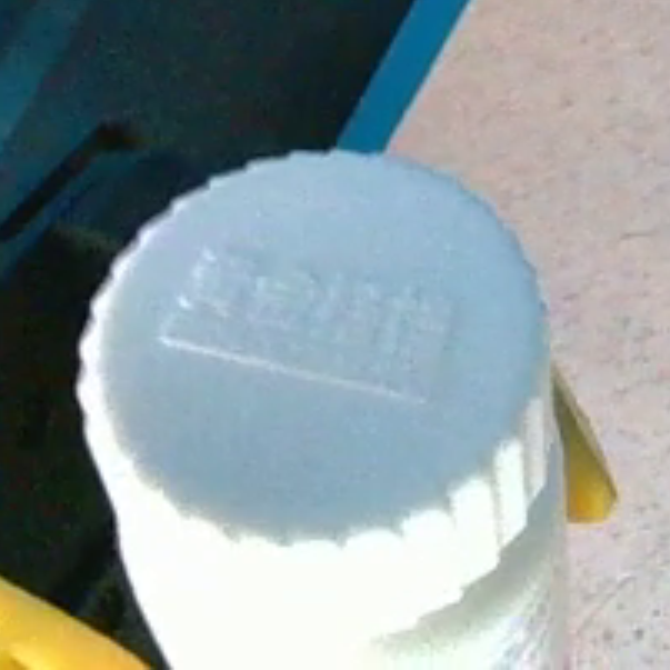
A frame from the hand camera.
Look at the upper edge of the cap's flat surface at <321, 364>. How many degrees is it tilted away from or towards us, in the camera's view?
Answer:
Away from us by 31 degrees
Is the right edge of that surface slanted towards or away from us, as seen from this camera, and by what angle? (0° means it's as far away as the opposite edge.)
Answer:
Towards us by 9 degrees
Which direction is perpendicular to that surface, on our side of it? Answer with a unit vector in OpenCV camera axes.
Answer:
[-0.12, -0.52, -0.84]
